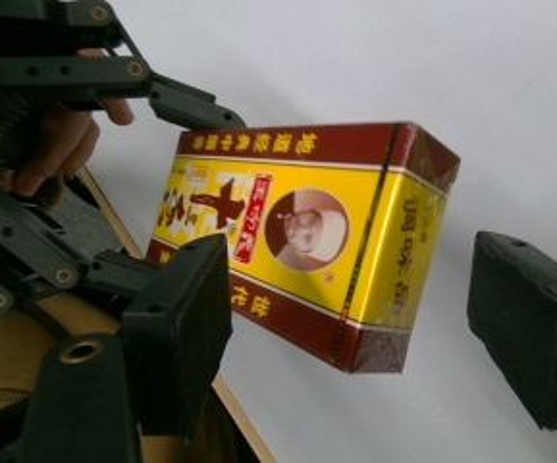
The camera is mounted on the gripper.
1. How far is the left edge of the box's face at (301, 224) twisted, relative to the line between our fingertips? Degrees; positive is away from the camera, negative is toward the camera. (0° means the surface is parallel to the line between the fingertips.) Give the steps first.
Normal (right, down, forward): [-0.74, -0.17, -0.66]
Line between the fingertips: [1.00, 0.01, -0.08]
Result: 43
